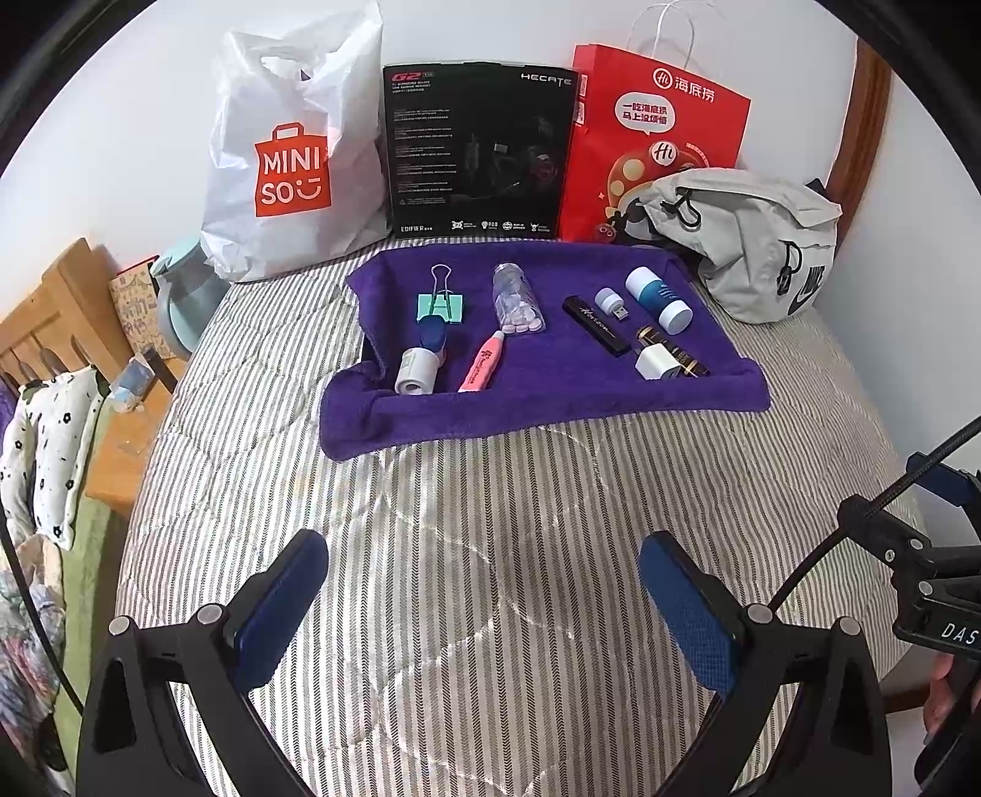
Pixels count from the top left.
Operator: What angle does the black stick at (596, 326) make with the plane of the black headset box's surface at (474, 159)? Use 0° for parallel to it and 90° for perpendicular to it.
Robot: 62 deg.
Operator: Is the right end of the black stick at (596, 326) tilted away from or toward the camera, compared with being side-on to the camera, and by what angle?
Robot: 26 deg toward.
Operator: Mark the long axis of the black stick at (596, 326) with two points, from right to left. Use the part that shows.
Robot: (625, 355) and (566, 297)
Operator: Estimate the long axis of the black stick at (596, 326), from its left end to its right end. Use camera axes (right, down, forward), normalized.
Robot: (0.52, 0.71, -0.47)
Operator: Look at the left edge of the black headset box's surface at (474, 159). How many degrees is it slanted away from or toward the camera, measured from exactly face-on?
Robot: 2 deg toward.
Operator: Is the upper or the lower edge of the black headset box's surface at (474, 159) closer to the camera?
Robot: Upper.
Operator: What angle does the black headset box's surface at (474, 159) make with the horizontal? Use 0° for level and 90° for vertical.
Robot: 90 deg.
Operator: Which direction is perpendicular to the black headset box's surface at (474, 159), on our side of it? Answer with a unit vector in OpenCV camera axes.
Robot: (0.06, 0.78, -0.62)
